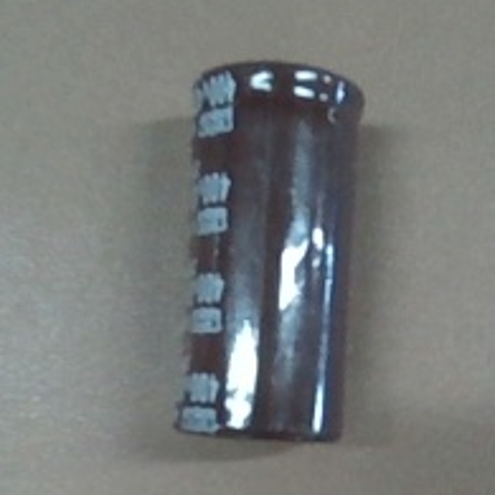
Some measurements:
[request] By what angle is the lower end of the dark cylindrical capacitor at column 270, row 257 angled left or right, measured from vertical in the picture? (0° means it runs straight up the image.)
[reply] left by 3 deg
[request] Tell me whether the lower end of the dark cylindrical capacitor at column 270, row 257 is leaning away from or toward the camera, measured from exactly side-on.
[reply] toward the camera
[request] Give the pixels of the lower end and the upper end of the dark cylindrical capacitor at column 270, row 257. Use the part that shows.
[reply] column 260, row 437 and column 281, row 64
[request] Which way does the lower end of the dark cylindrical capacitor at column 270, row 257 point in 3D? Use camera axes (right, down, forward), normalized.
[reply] (-0.06, 0.98, -0.17)
